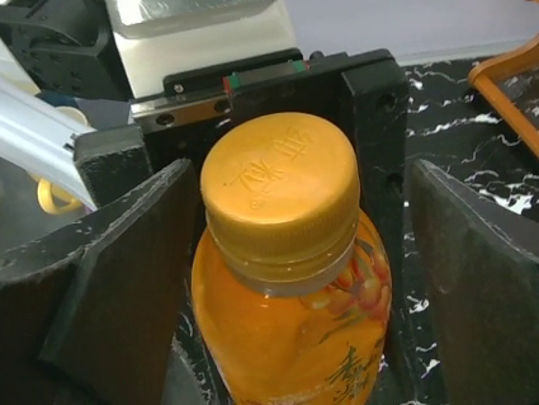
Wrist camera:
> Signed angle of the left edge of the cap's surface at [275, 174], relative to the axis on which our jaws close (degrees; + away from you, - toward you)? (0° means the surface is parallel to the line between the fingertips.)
5
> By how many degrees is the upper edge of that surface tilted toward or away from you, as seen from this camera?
39° away.
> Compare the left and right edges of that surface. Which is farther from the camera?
Left.
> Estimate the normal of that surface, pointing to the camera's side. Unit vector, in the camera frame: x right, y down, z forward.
[-0.15, -0.58, -0.80]
